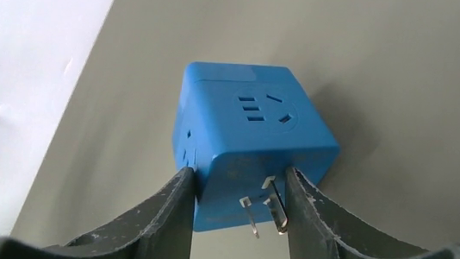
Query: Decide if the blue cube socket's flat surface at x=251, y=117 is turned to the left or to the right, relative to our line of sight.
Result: to the right
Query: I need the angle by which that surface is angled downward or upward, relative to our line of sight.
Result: upward by 50 deg
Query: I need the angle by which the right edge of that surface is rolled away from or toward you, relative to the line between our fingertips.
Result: away from me by 13 deg
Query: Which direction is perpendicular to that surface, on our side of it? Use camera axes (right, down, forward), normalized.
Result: (0.20, -0.72, -0.67)
